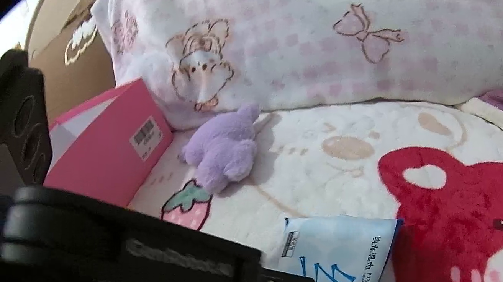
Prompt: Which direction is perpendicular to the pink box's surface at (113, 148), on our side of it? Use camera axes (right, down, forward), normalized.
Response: (0.88, -0.02, -0.47)

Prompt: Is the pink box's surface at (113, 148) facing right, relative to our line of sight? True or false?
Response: True

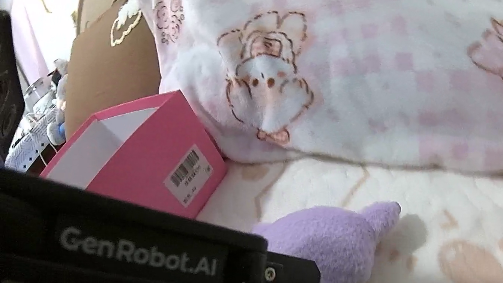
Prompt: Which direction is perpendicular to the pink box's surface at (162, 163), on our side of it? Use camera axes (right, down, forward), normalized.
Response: (0.75, 0.05, -0.66)

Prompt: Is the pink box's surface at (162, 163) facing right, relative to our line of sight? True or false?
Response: True

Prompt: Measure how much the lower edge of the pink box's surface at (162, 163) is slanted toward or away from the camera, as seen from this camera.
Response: Away from the camera by 4°

